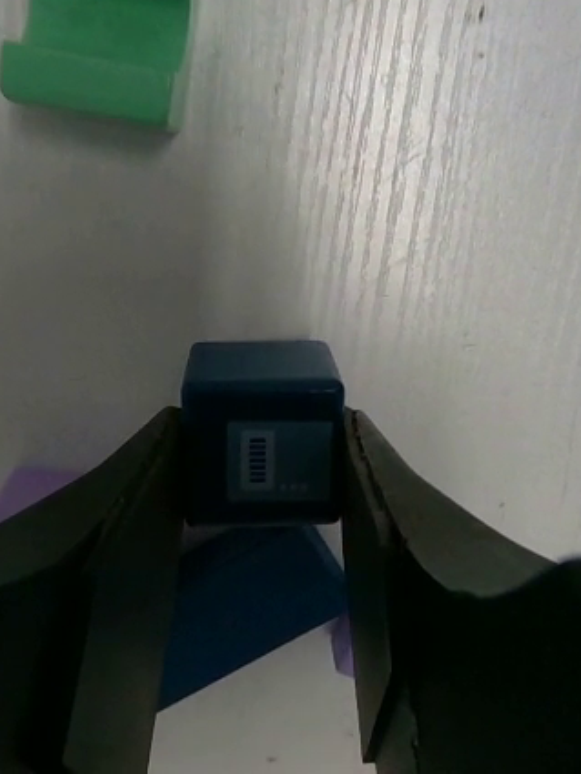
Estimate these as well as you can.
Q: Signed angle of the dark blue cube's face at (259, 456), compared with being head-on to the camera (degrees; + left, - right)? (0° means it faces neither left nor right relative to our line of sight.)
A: 0
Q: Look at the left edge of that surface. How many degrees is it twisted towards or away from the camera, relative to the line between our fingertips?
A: 3 deg towards
